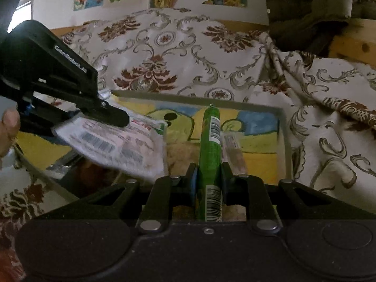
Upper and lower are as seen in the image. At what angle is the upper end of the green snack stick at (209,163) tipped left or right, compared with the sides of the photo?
right by 3 degrees

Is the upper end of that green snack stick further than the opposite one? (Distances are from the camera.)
yes

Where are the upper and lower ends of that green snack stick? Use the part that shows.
(212,105) and (207,221)

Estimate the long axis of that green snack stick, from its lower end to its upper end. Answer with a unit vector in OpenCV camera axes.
[0.12, -0.70, 0.70]

